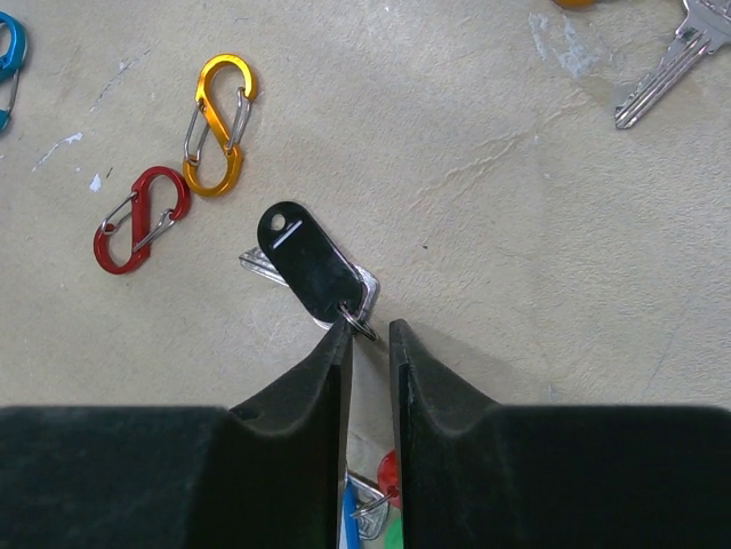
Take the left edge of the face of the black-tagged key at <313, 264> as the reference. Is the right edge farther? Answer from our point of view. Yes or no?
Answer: No.
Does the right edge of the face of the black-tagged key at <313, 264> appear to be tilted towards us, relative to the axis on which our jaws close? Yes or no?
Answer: Yes.
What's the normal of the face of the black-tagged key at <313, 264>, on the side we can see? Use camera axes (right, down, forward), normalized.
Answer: (-0.26, 0.01, -0.96)
